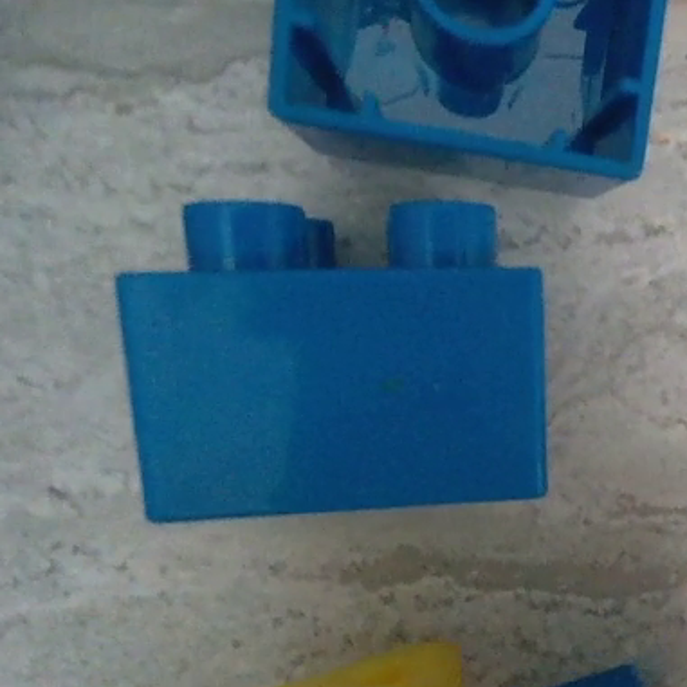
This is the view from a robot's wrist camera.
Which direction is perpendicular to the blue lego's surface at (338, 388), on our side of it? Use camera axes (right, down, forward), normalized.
[-0.13, 0.11, -0.99]

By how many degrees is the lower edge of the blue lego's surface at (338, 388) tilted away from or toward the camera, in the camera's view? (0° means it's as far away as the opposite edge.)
Away by 10 degrees

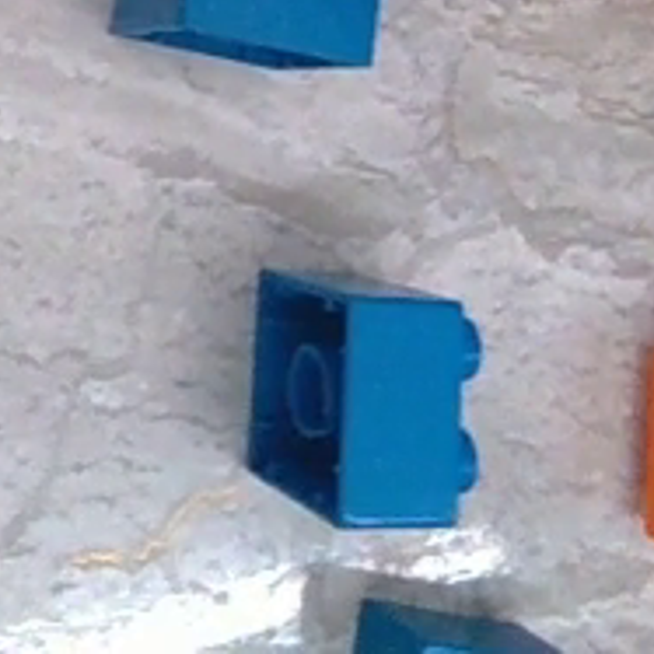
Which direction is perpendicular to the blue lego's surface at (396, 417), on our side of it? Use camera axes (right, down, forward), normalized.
[0.46, 0.17, -0.87]

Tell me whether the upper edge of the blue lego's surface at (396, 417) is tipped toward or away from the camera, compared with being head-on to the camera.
Toward

